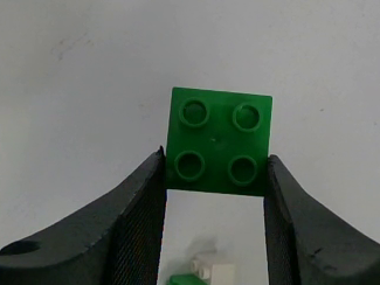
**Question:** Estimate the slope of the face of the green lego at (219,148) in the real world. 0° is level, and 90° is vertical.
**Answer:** 28°

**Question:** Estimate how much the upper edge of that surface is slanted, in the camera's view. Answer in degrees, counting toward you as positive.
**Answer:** 3

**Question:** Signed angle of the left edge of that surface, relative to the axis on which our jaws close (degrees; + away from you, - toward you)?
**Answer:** -1

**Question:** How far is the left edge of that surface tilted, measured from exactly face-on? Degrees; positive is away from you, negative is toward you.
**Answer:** 1

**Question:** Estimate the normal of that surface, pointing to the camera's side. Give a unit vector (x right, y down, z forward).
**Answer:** [-0.09, 0.05, -1.00]

